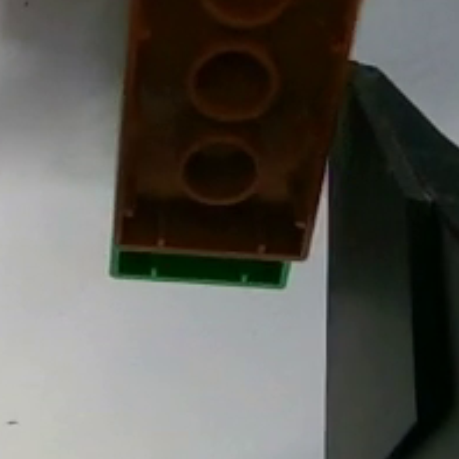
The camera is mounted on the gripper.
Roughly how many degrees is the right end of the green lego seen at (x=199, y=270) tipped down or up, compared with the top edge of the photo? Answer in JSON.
{"direction": "down", "degrees": 3}
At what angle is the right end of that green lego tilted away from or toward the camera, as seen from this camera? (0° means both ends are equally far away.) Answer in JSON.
{"direction": "away", "degrees": 8}
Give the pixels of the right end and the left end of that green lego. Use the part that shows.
(x=289, y=275) and (x=110, y=264)
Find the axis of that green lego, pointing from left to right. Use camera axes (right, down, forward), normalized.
x=0.99, y=0.05, z=0.16
